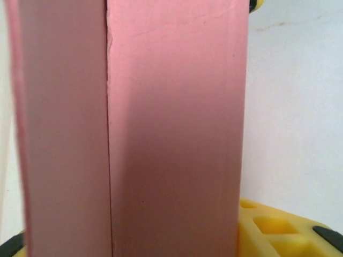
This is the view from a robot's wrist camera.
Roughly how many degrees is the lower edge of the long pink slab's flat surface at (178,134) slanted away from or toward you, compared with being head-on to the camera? away by 7 degrees
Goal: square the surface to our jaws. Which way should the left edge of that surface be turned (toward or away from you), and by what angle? turn it away from me by 1 degree
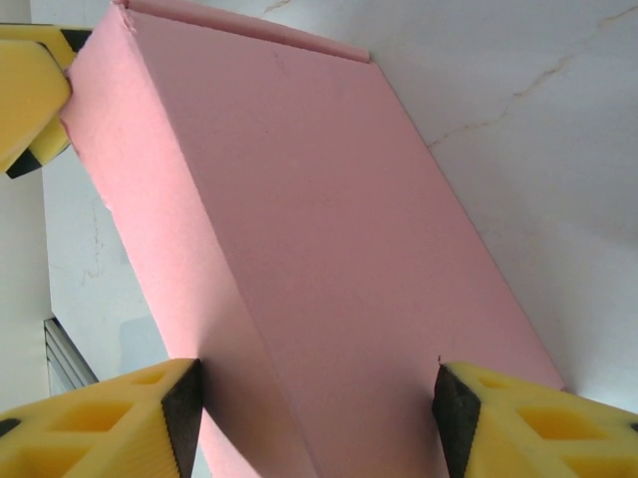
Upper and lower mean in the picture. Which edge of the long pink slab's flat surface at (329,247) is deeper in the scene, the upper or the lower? upper
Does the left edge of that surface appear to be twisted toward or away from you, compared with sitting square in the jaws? toward
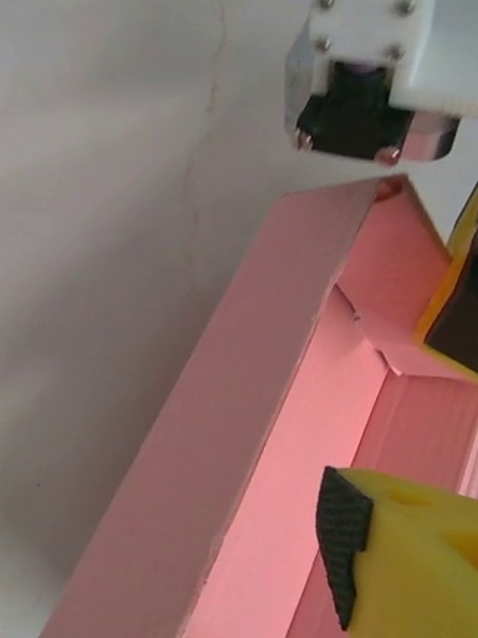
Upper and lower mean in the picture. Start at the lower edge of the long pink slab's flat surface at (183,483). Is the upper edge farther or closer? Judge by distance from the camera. farther
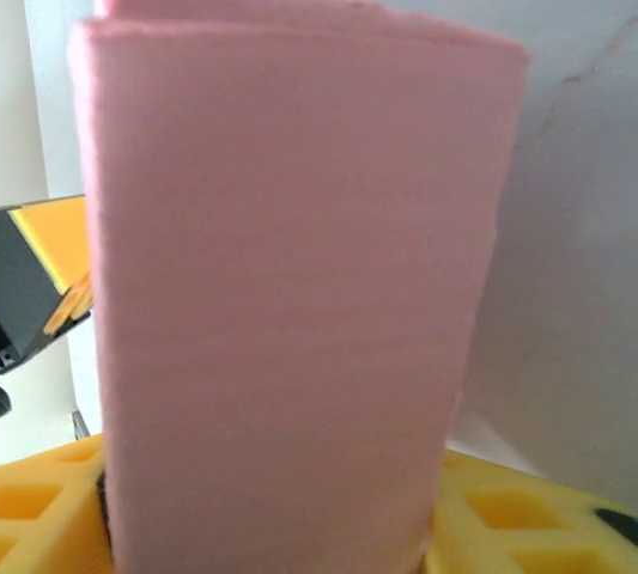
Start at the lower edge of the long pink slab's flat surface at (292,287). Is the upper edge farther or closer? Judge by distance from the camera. closer
